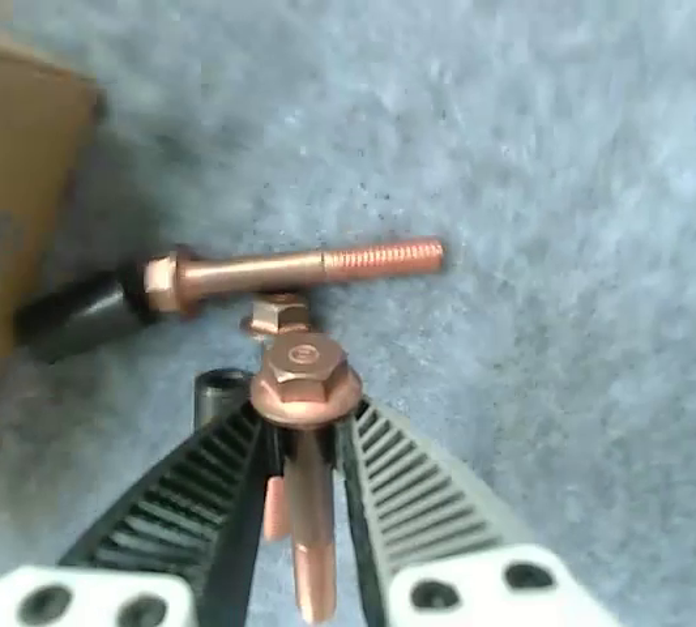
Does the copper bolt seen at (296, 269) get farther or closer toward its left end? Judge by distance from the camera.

Farther.

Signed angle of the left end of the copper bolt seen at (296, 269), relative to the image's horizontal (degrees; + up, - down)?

-6

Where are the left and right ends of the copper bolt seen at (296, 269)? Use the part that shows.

(145, 285) and (443, 254)

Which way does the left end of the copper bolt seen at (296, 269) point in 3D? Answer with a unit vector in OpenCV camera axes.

[-0.99, 0.09, 0.08]

